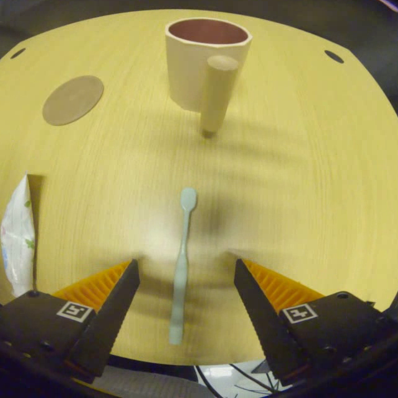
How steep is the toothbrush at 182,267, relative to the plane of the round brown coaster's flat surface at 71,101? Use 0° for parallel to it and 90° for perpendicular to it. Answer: 0°.
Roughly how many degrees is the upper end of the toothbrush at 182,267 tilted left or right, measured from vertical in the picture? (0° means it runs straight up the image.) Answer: 6° right.
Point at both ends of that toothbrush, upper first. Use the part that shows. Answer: 189,188 and 174,344
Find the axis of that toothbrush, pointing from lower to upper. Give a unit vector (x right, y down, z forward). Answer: (0.07, -0.97, 0.22)
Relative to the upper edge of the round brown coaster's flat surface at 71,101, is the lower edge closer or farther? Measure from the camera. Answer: Closer.
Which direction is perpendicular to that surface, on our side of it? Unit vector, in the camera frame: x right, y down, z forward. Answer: (0.05, -0.21, -0.98)
